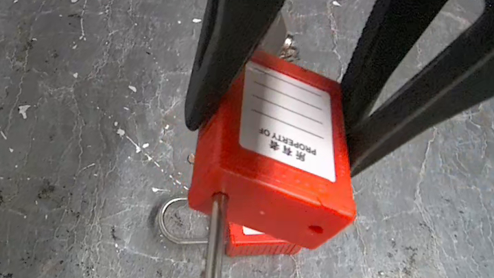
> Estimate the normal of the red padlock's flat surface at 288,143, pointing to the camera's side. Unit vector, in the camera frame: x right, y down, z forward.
(0.44, -0.53, -0.72)
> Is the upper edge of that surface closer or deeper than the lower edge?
Deeper.
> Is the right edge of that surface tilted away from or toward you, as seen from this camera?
Away.
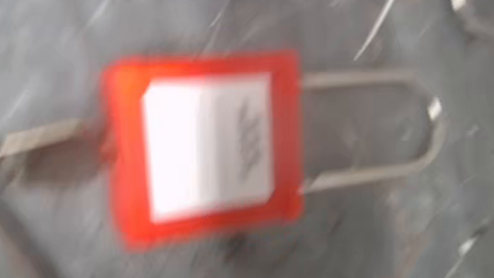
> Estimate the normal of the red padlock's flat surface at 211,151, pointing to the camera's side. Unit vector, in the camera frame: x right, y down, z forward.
(0.45, 0.08, -0.89)
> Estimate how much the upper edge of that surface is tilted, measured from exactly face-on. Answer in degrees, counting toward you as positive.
7
